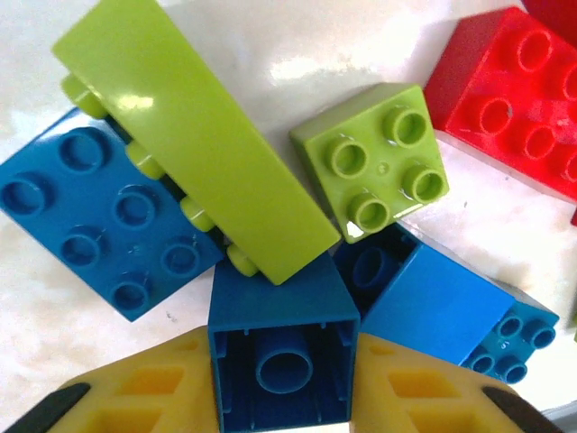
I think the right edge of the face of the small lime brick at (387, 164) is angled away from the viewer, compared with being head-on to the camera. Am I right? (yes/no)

yes

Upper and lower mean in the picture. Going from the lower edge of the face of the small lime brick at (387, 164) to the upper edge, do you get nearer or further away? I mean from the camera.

nearer

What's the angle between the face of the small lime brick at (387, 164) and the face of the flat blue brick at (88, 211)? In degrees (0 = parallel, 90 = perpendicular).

4°

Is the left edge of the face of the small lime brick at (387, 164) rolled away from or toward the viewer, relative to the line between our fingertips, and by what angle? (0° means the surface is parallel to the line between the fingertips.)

10° toward

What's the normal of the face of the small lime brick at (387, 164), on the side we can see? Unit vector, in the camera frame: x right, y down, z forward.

x=0.18, y=0.29, z=-0.94

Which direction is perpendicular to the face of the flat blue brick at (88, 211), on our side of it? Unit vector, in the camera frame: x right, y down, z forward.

x=0.15, y=0.35, z=-0.92

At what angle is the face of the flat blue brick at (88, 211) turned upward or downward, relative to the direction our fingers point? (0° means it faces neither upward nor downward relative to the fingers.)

5° up

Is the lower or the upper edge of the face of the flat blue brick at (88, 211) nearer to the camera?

upper

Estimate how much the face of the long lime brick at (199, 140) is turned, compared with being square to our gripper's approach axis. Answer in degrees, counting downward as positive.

-3

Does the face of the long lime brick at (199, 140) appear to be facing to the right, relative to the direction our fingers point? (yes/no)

yes

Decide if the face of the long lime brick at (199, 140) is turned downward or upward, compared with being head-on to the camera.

down

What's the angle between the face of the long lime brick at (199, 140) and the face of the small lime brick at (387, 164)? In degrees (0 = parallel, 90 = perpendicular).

5°

